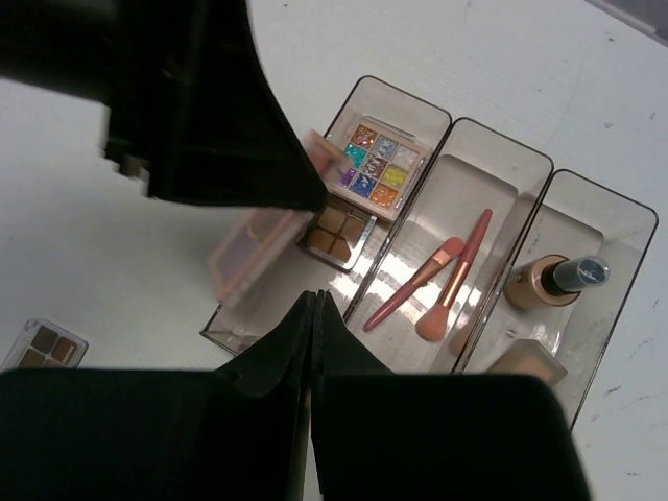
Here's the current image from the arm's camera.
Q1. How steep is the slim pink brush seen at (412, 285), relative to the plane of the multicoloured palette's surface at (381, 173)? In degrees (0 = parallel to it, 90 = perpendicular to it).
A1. 3 degrees

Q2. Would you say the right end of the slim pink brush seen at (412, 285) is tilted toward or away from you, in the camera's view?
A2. away

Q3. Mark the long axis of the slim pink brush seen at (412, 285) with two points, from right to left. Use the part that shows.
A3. (460, 239) and (364, 330)

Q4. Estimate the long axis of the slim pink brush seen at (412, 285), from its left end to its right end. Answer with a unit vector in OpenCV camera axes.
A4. x=0.74, y=-0.67, z=0.09

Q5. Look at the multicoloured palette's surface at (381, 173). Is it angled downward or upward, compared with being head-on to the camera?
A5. up

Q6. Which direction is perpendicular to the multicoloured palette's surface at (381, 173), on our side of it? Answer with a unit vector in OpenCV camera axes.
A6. x=-0.02, y=-0.24, z=-0.97

